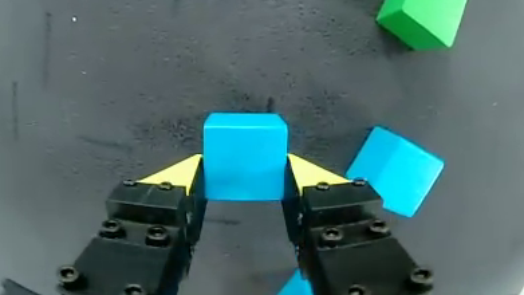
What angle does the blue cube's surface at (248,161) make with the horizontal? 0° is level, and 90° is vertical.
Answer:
4 deg
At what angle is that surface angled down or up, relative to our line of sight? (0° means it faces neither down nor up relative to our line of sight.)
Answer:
22 deg down
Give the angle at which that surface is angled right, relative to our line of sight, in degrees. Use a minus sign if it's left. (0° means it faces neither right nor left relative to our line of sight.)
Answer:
1
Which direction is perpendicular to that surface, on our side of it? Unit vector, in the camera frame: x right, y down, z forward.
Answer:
[0.07, 0.33, -0.94]
